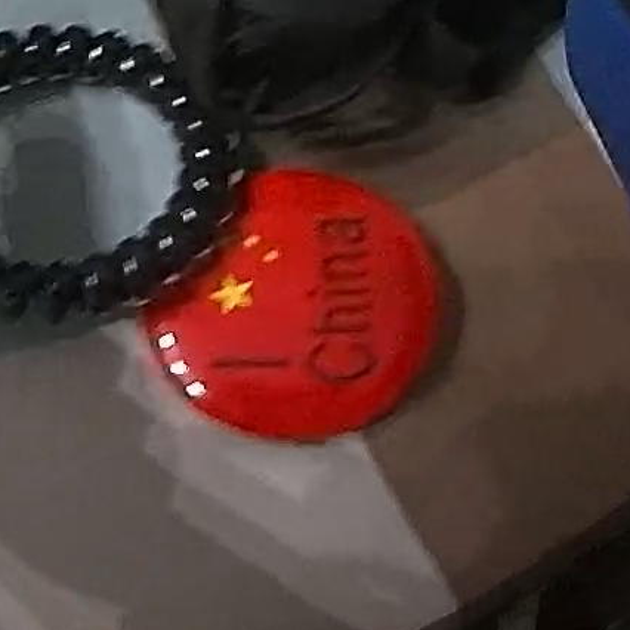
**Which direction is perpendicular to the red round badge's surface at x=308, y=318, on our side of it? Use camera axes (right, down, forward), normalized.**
[0.15, -0.21, -0.97]

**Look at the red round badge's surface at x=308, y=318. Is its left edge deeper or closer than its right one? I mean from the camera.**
closer

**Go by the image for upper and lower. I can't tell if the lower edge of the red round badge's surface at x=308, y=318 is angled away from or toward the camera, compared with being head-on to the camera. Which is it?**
toward the camera

